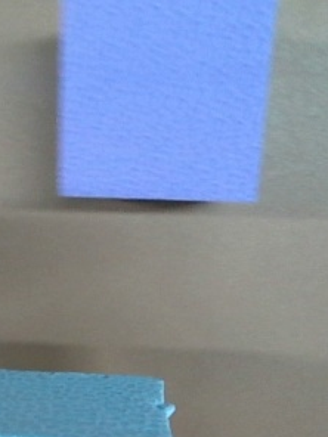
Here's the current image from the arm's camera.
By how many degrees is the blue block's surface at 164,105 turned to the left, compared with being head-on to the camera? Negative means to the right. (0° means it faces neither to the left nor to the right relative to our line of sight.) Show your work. Normal (right, down, forward): x=0.08, y=-0.01, z=-1.00
Result: -4
